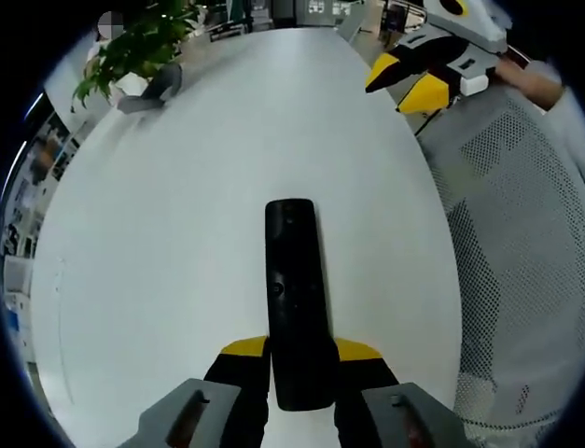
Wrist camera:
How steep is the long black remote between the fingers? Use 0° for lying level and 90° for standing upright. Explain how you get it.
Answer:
Ends: upper <286, 199>; lower <307, 410>
Axis, lower to upper (right, down, forward): [-0.08, -0.91, 0.42]
Up: [-0.07, -0.44, -0.90]
Result: 2 deg
